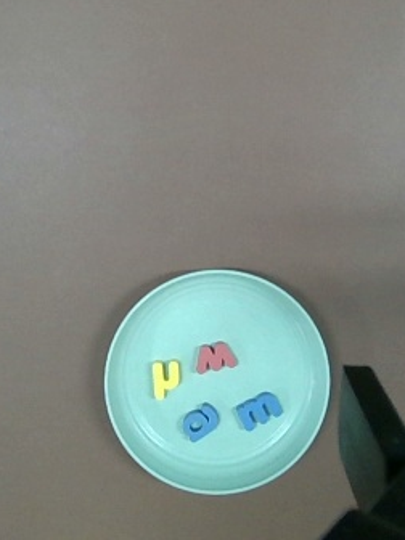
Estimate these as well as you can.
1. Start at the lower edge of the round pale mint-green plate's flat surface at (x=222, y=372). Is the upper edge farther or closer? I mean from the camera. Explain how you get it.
Normal (right, down, forward): (0.03, 0.13, -0.99)
Result: closer
